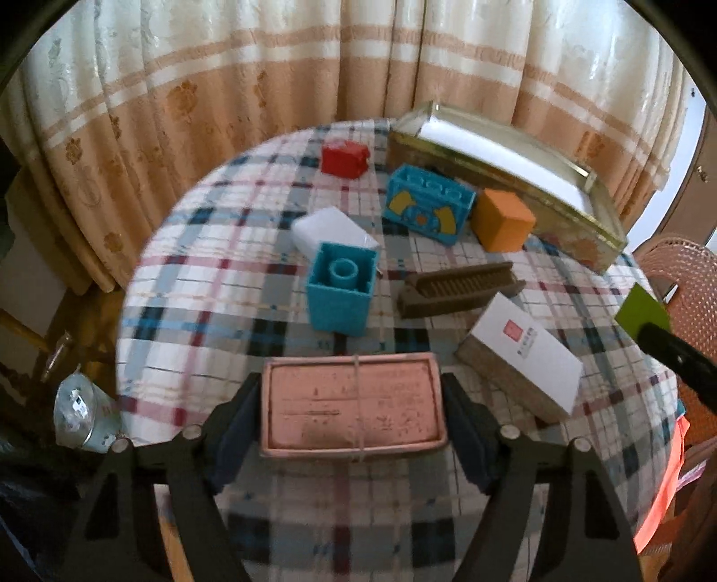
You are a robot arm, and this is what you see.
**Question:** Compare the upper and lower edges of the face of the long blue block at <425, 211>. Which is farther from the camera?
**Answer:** The lower edge.

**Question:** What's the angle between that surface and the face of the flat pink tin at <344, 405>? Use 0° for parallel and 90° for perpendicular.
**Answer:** 89°.

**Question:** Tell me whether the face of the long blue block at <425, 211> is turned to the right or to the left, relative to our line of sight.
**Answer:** To the left.

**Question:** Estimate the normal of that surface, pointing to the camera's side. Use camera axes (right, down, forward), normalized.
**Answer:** (-0.48, 0.66, -0.58)

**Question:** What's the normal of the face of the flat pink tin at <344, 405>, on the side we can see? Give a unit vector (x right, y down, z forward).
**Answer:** (0.07, -0.64, -0.76)

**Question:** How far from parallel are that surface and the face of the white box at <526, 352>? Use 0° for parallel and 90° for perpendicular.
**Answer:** 2°.

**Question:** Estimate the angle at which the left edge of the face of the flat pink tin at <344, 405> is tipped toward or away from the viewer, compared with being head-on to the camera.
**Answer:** 2° toward the viewer.

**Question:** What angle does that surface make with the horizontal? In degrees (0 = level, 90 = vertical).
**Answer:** 2°.

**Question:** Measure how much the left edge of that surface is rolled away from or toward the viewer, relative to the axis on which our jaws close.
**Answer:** 2° toward the viewer.

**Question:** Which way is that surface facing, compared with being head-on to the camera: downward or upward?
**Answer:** Upward.

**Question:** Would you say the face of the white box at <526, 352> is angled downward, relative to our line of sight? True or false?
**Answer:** False.

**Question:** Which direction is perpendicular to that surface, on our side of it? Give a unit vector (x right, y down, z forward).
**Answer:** (0.06, -0.62, -0.78)

